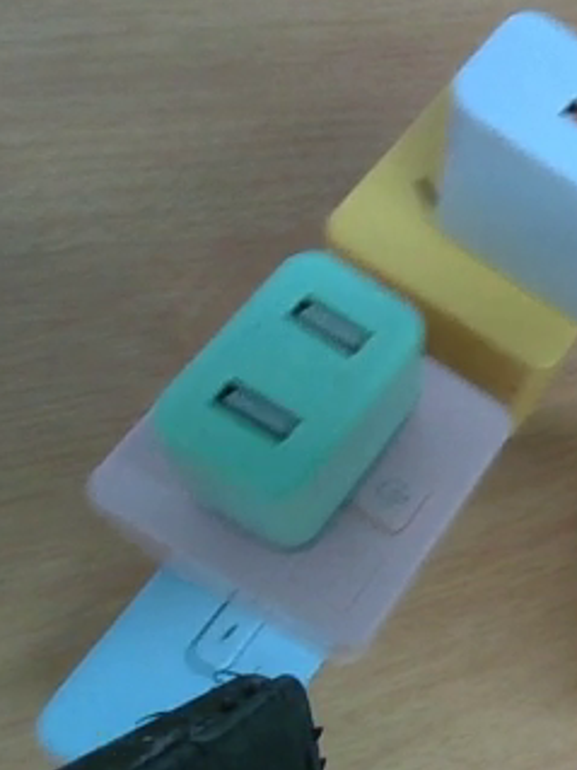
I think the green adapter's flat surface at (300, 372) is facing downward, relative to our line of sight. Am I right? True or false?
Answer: False
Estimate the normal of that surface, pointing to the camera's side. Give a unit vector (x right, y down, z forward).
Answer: (-0.05, -0.27, -0.96)
